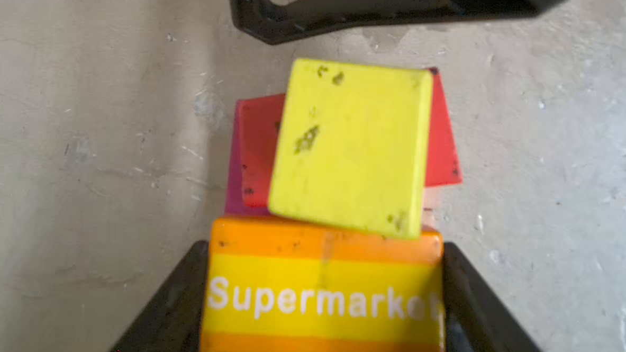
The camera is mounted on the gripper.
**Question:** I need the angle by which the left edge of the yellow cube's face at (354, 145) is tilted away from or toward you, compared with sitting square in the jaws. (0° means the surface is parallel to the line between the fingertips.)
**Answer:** away by 13°

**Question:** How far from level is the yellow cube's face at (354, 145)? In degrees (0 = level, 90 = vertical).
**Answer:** 1°

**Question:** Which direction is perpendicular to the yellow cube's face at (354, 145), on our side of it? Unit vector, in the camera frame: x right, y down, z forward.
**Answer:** x=-0.24, y=0.00, z=-0.97

